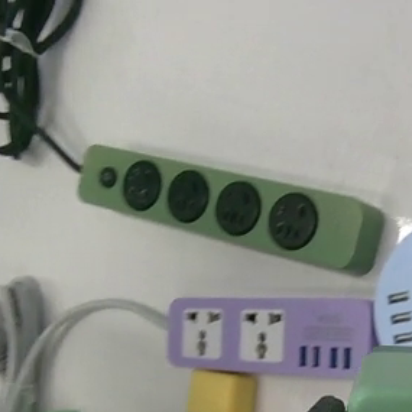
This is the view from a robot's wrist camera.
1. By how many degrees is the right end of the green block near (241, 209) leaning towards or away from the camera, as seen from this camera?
Towards by 43 degrees
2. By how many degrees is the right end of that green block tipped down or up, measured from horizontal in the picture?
Down by 15 degrees
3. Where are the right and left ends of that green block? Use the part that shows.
(378, 245) and (81, 167)
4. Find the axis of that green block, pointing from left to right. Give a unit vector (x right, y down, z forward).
[0.71, 0.17, -0.68]
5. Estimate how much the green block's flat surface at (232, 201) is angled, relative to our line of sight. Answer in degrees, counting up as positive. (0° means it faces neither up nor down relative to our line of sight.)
9
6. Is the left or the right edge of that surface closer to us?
Right
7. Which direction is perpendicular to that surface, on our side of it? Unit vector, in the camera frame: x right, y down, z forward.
[-0.68, -0.11, -0.73]
